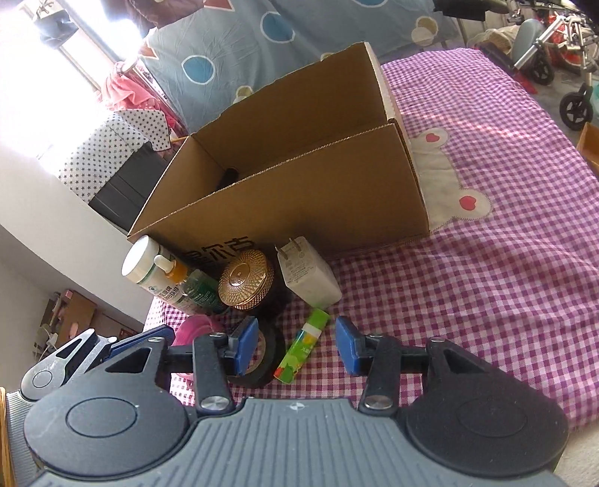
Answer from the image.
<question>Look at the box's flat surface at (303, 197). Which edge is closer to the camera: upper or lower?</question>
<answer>Upper.</answer>
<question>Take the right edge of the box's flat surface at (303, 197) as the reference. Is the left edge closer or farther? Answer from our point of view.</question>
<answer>Farther.</answer>
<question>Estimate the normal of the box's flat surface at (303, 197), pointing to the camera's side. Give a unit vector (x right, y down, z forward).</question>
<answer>[-0.12, 0.82, -0.56]</answer>
